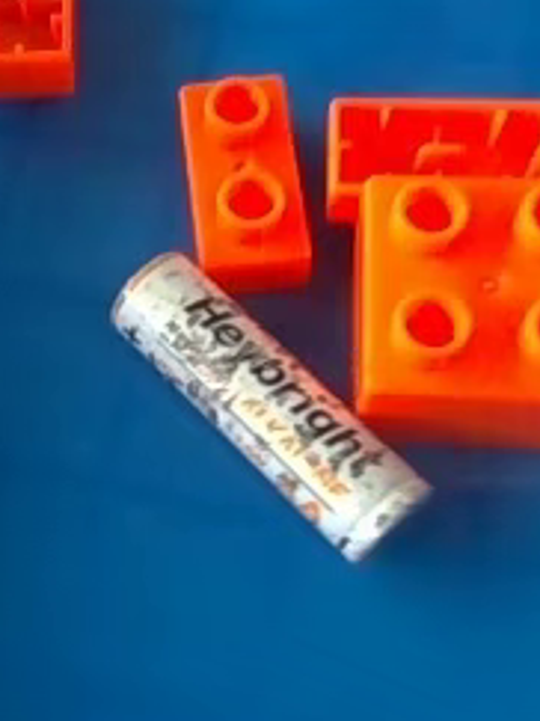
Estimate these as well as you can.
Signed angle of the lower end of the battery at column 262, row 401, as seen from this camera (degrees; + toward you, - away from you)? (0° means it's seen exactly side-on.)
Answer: 14
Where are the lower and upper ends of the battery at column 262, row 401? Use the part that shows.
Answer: column 391, row 533 and column 136, row 272
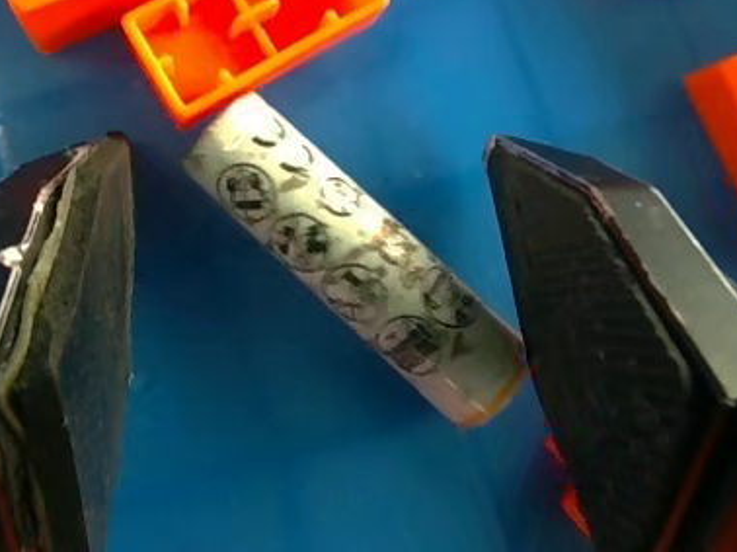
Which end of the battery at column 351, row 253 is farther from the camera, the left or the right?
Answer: Right
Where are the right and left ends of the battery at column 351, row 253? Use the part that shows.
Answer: column 510, row 399 and column 210, row 124
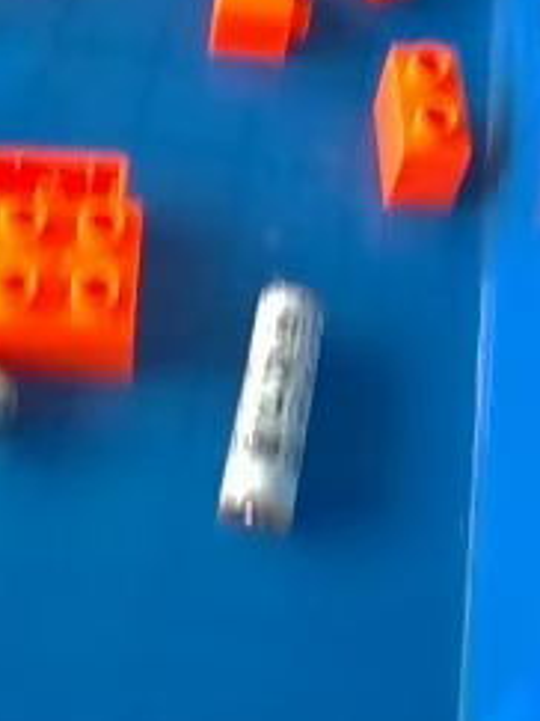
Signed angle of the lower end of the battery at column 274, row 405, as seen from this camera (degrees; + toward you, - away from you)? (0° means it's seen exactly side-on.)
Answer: 27
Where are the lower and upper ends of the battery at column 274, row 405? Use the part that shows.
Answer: column 251, row 528 and column 296, row 284
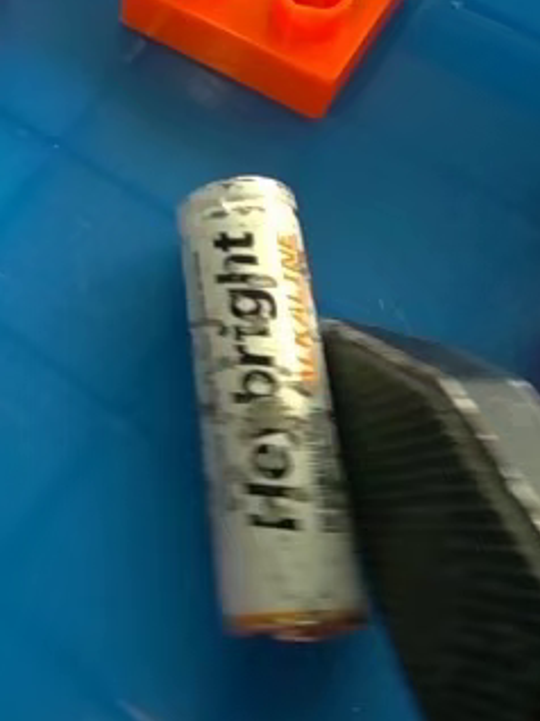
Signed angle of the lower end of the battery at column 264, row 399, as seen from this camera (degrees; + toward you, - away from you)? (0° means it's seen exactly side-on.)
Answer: 14
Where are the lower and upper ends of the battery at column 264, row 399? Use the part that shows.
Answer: column 298, row 638 and column 232, row 178
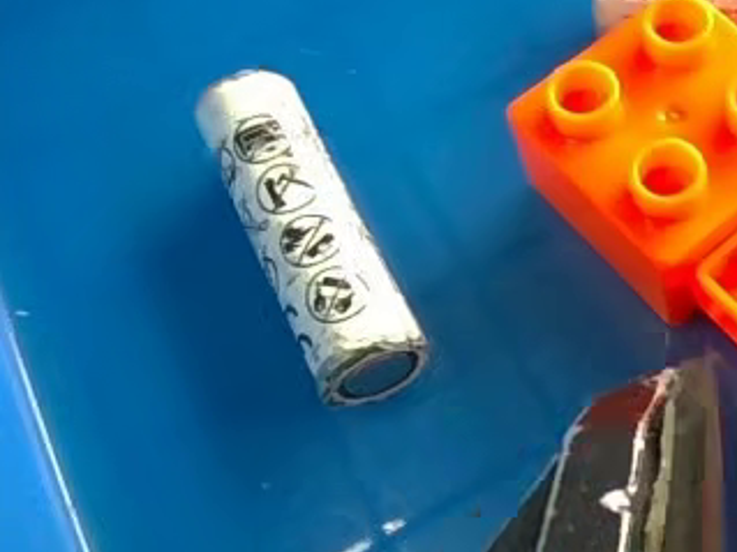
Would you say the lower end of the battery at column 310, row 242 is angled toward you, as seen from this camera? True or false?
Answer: True
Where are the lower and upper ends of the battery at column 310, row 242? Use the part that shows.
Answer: column 381, row 398 and column 235, row 75
